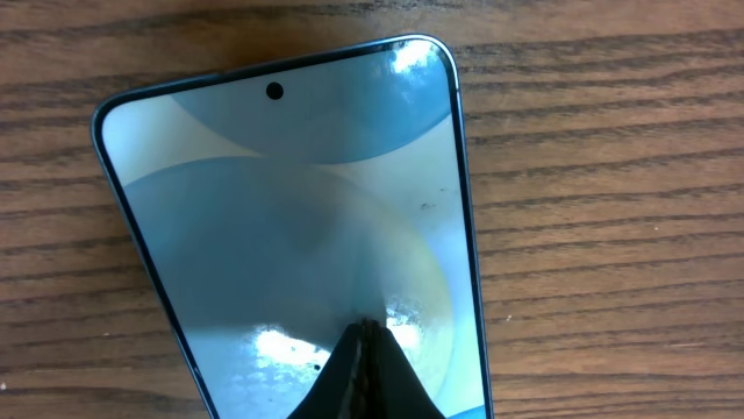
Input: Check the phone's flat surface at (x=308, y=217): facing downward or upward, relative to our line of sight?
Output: down
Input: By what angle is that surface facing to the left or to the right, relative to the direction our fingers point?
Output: 6 degrees right
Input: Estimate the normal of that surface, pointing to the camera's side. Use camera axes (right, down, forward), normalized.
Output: [0.11, 0.31, -0.94]
